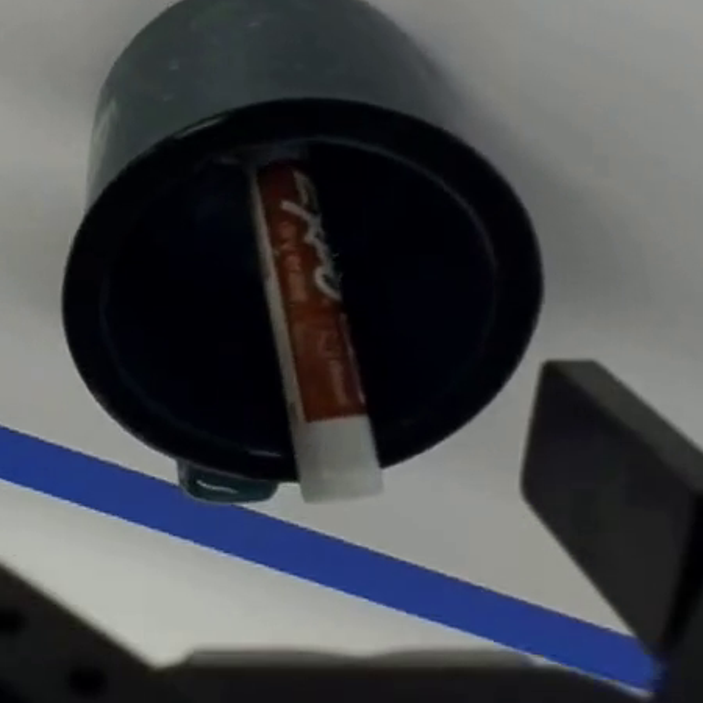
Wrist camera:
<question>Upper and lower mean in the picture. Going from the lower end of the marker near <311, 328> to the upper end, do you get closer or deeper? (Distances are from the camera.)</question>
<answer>deeper</answer>
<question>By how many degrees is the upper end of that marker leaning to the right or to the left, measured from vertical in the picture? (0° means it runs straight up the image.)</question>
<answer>11° to the left</answer>
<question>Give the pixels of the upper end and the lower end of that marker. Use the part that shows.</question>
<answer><278, 161> and <344, 498></answer>
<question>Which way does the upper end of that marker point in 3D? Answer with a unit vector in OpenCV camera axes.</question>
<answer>[-0.18, -0.97, 0.19]</answer>
